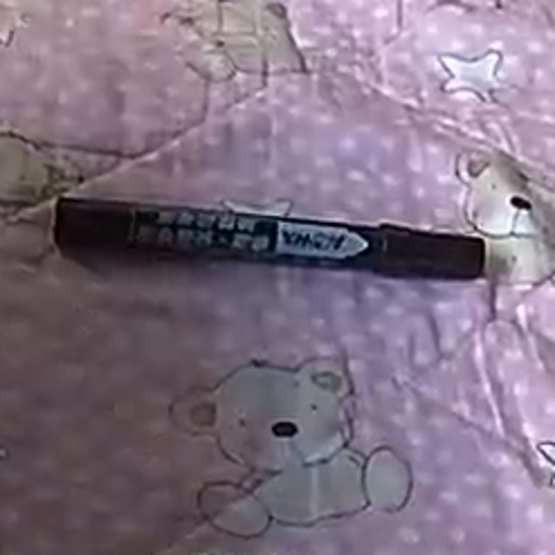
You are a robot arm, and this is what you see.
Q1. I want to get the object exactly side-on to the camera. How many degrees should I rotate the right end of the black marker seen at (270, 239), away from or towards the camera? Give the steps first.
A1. Ends: right (488, 259); left (52, 221)
Axis, left to right (right, down, forward): (0.99, 0.08, 0.13)
Result: Turn it 8 degrees towards the camera.

